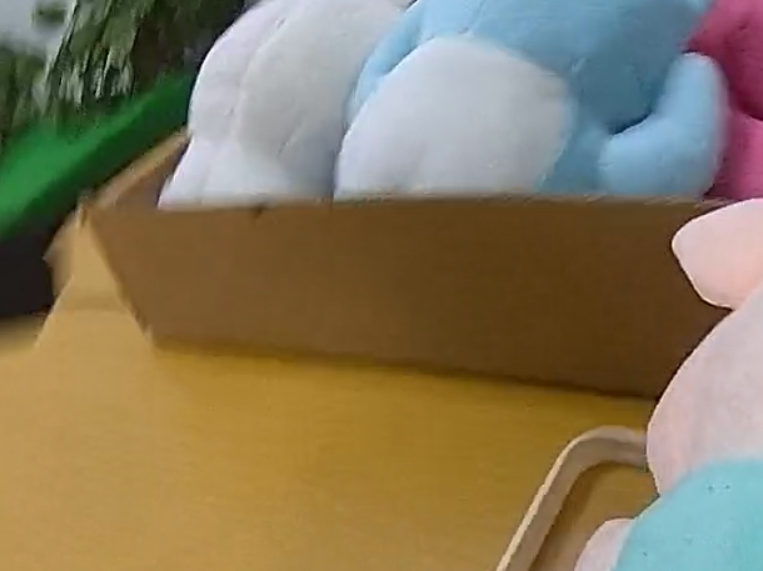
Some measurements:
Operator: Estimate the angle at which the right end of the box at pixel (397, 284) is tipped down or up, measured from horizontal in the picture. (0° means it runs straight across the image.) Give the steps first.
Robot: Ends: right (722, 312); left (81, 276)
Result: 3° down
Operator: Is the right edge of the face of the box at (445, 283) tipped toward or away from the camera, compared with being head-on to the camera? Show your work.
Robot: Normal (right, down, forward): [-0.54, 0.61, -0.58]
Result: Toward
